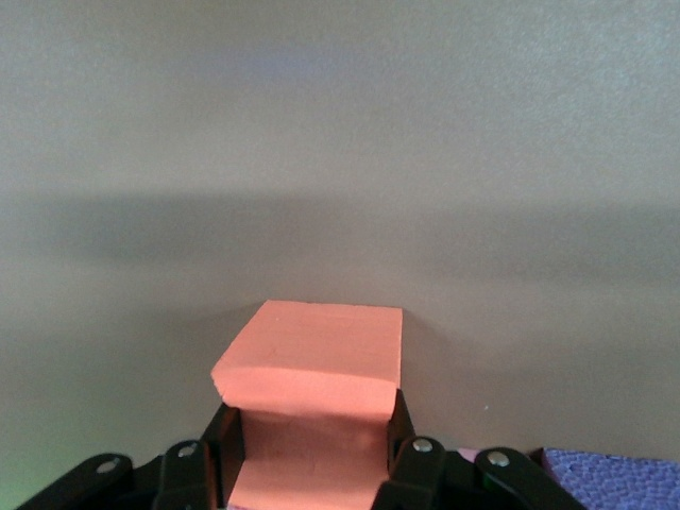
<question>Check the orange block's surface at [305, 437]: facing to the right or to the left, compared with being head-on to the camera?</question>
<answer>To the left.</answer>
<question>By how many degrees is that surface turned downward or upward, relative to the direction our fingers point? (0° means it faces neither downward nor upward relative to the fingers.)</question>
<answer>8° downward.</answer>
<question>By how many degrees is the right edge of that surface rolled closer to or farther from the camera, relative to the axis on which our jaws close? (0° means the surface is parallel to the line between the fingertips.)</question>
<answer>8° closer to the camera.</answer>
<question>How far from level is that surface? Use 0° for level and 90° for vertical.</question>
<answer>1°.</answer>
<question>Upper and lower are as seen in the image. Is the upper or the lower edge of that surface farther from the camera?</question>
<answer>The lower edge.</answer>
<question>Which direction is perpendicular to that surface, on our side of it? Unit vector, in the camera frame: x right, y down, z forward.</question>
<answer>x=-0.13, y=0.24, z=-0.96</answer>
